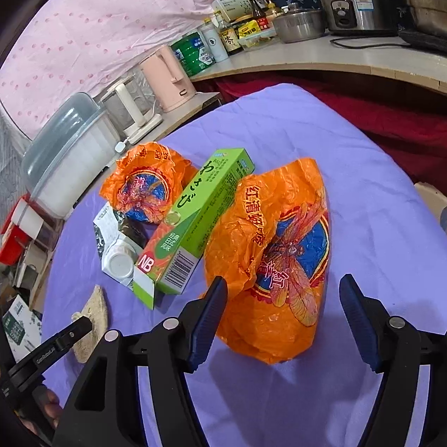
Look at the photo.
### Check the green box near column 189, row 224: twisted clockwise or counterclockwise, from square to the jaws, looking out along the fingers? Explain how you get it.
Ends: upper column 241, row 146; lower column 146, row 306
Axis, lower to upper (right, down, forward): [0.47, -0.83, 0.31]
Fingers: [0.26, -0.25, 0.93]
Result: CW

